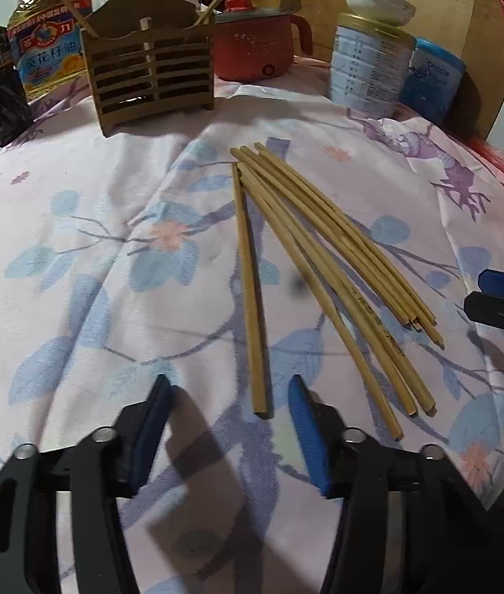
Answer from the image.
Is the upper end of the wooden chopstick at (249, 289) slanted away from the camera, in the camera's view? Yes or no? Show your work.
Ends: upper (234, 163); lower (261, 416)
Axis, lower to upper (right, down, forward): (-0.09, -0.85, 0.52)
Result: yes
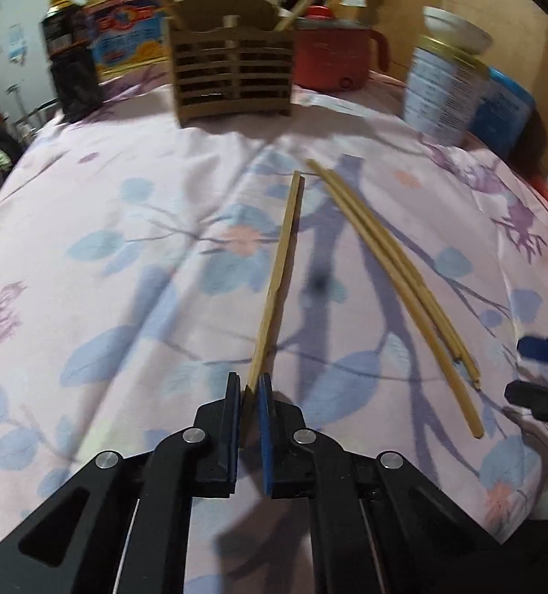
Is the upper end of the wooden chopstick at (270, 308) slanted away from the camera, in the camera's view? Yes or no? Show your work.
Ends: upper (299, 171); lower (238, 444)
Axis, lower to upper (right, down, forward): (0.18, -0.83, 0.53)
Result: yes
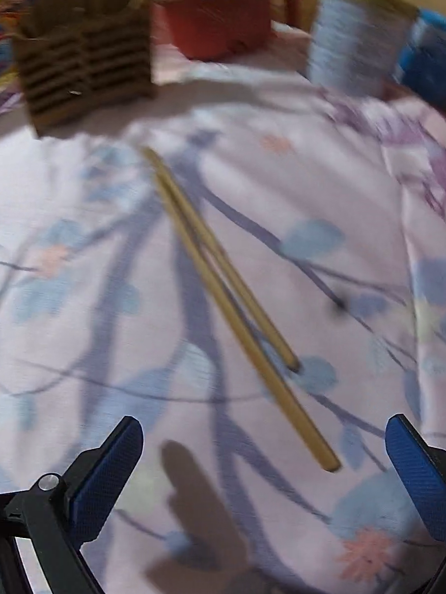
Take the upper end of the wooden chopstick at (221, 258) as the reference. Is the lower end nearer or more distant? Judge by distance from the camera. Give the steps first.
Ends: lower (297, 372); upper (146, 147)
Axis, upper to lower (right, down, forward): (0.49, 0.77, -0.41)
Result: nearer
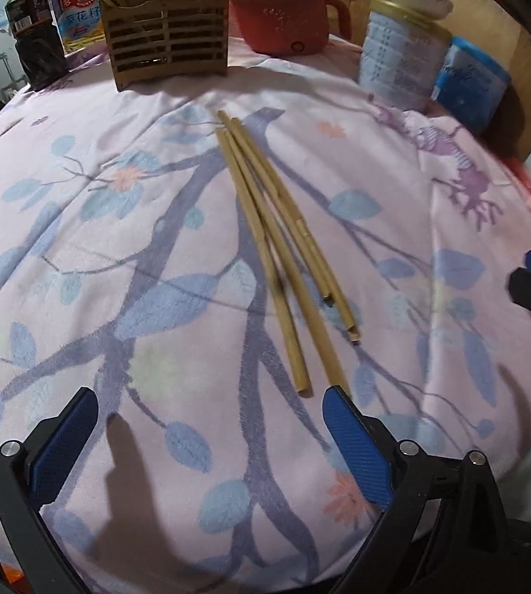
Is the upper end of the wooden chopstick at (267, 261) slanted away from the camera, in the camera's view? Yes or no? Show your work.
Ends: upper (218, 129); lower (305, 396)
Axis, lower to upper (right, down, forward): (-0.25, -0.89, 0.38)
Result: yes
